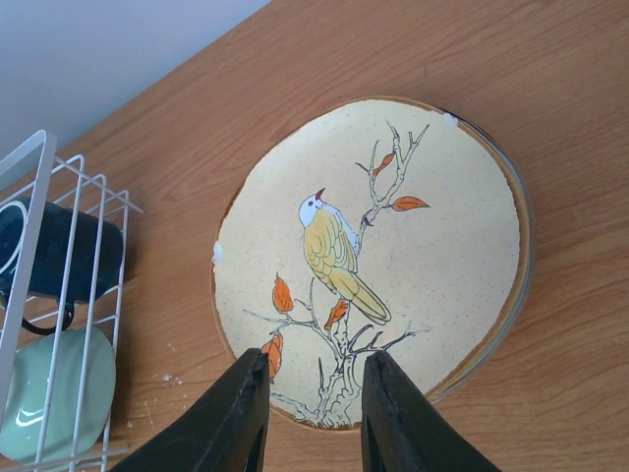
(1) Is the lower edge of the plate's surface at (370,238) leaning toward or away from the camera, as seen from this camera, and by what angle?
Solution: toward by 16°
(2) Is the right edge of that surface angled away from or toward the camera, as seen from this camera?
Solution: toward
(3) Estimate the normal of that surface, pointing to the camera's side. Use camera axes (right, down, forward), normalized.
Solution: x=-0.54, y=-0.26, z=-0.80
